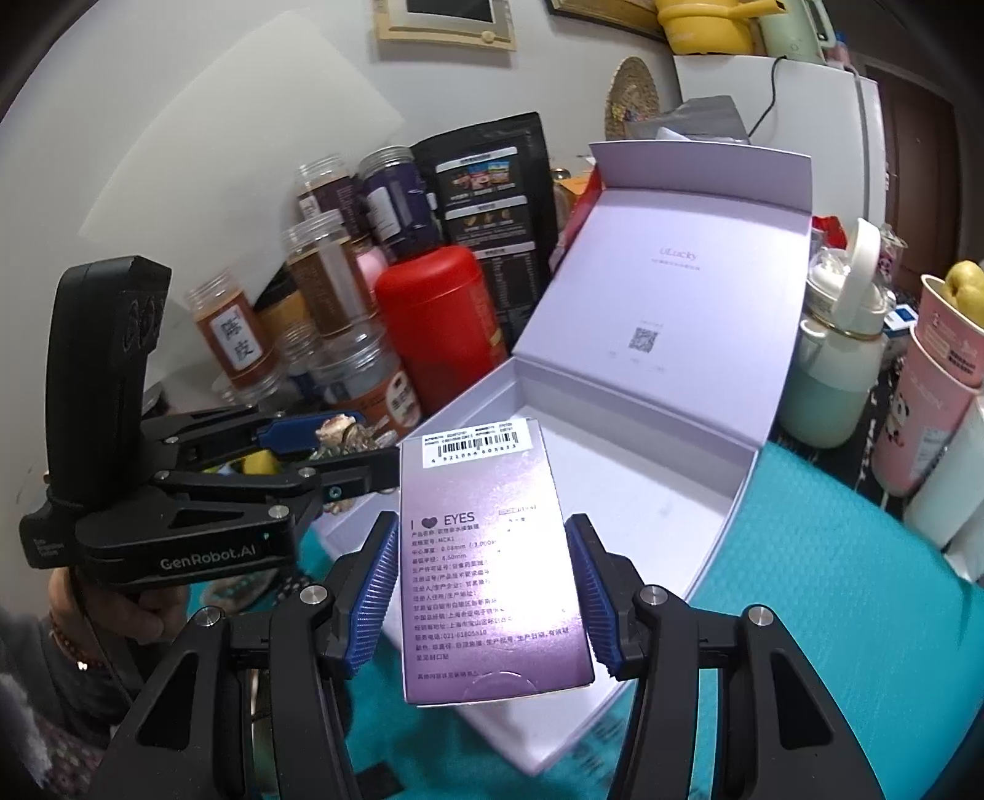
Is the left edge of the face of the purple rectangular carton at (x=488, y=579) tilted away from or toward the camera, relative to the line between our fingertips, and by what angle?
away by 6 degrees

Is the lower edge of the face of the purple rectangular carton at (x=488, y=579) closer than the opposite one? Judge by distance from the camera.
yes

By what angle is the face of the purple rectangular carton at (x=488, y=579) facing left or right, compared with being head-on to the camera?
left by 5 degrees

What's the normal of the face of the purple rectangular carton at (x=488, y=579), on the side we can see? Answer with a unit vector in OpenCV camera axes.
[-0.08, -0.66, -0.75]

